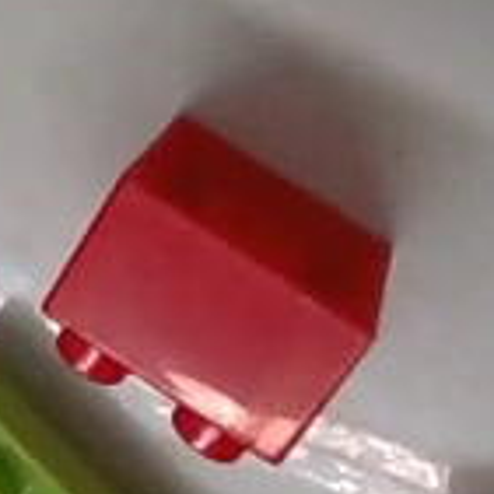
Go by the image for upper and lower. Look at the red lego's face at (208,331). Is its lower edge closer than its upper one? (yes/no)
no
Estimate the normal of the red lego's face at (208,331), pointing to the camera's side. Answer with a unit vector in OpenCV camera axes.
(-0.14, 0.27, -0.95)
